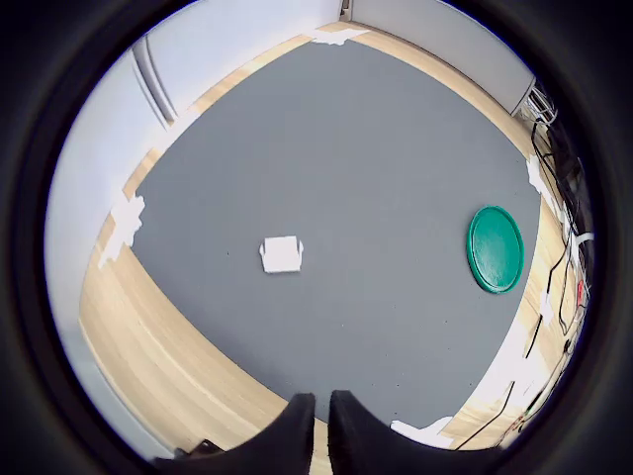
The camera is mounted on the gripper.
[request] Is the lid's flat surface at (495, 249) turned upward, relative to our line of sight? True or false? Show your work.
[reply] Normal (right, down, forward): (0.00, -0.26, -0.97)
Result: True.
